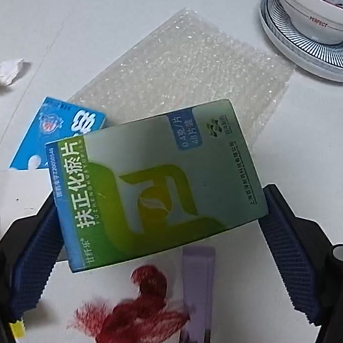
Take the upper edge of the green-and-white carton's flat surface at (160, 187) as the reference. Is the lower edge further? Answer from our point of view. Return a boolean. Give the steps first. Normal (right, down, forward): x=0.09, y=-0.22, z=-0.97
Result: False
